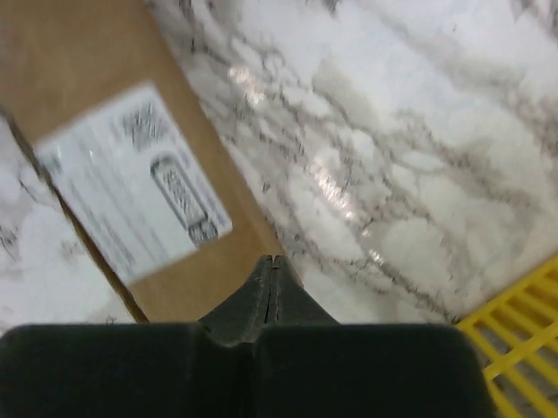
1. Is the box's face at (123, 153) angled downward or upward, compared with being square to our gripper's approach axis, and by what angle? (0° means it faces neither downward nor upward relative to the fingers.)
39 degrees up.
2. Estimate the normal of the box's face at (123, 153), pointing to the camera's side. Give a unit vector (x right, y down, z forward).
(0.03, 0.16, -0.99)
